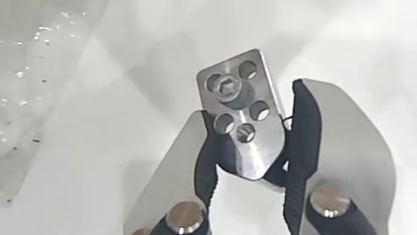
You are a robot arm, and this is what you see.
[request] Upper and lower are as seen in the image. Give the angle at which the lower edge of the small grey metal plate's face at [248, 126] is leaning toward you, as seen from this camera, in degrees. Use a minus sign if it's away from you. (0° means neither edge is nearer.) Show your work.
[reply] Normal (right, down, forward): (-0.12, -0.15, -0.98)
Result: 7
